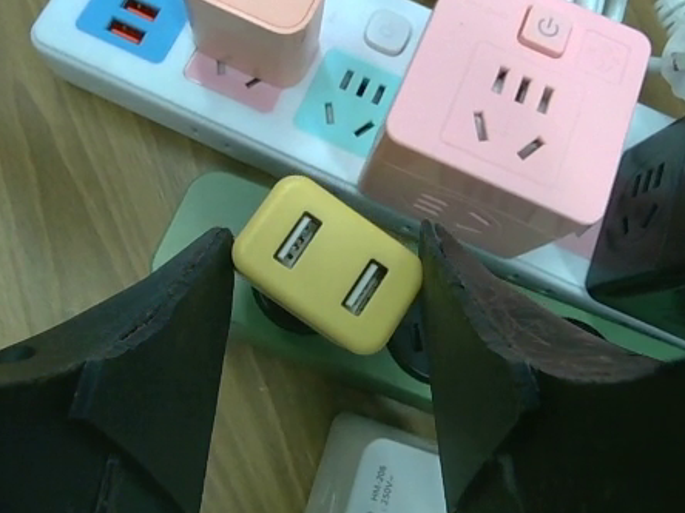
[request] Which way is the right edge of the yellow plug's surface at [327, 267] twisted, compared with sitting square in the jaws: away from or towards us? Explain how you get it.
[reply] Normal (right, down, forward): [0.12, -0.04, -0.99]
Line between the fingertips: [1.00, -0.01, -0.02]
Result: Away from us.
